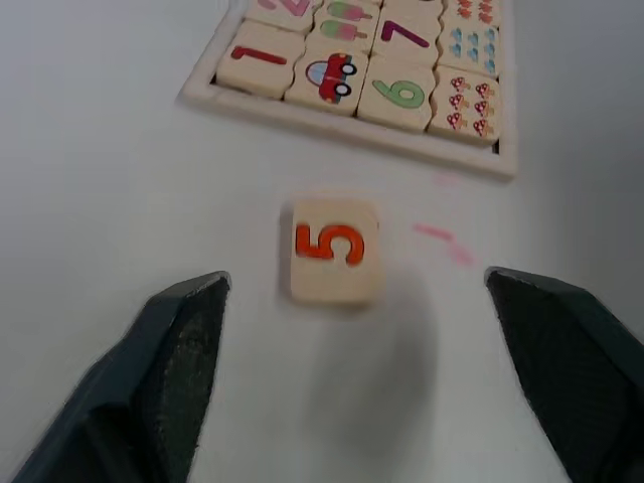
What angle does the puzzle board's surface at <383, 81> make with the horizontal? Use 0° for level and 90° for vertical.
1°.

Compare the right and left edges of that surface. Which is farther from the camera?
The right edge.

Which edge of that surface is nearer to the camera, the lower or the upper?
The lower edge.

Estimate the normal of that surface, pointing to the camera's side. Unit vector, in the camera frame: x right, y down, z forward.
(0.13, -0.43, -0.89)

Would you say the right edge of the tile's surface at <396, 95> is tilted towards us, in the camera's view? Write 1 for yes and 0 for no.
0

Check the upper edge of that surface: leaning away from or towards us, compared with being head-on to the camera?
Away from us.

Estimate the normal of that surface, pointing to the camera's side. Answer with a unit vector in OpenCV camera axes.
(0.13, -0.43, -0.89)

